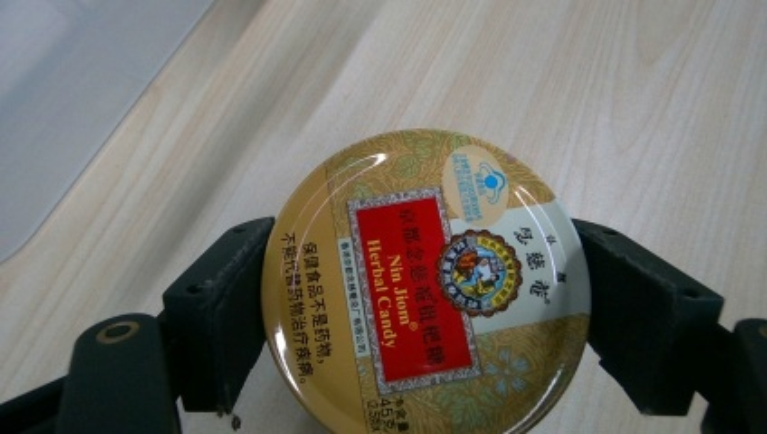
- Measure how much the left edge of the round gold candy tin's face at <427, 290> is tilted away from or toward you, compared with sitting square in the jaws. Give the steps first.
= Normal (right, down, forward): x=-0.01, y=-0.17, z=-0.99
Line between the fingertips: x=1.00, y=0.00, z=0.00
Result: away by 1 deg
